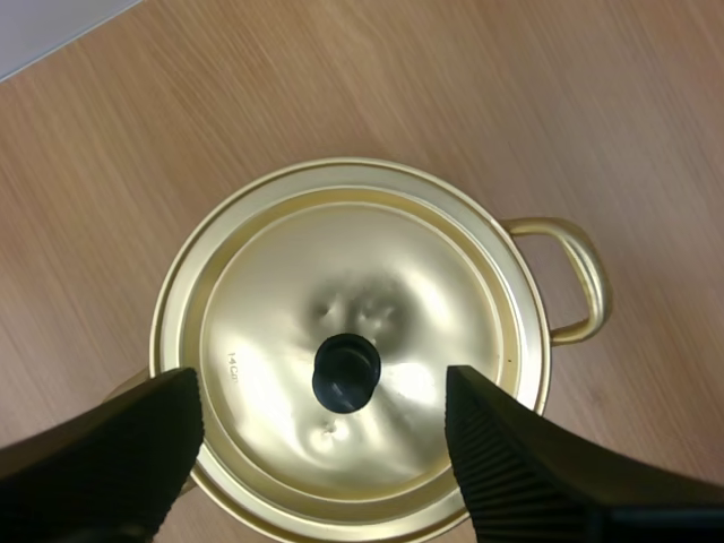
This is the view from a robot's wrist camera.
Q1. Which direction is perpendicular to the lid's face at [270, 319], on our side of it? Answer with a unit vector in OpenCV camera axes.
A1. (-0.05, 0.05, -1.00)

